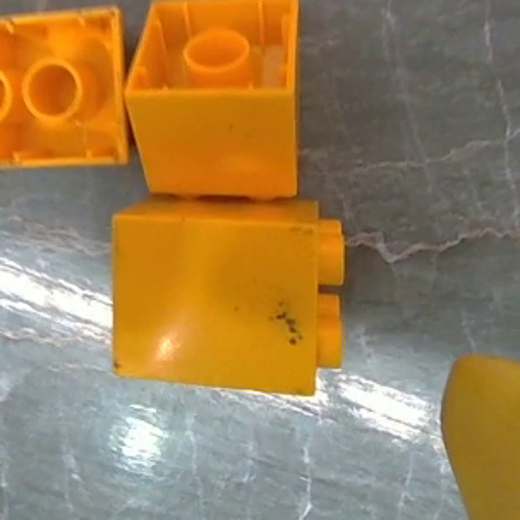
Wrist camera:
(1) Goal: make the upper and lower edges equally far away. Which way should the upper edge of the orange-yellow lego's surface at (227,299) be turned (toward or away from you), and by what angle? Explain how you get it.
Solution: Normal (right, down, forward): [-0.07, 0.17, -0.98]
Result: turn it 13° away from me
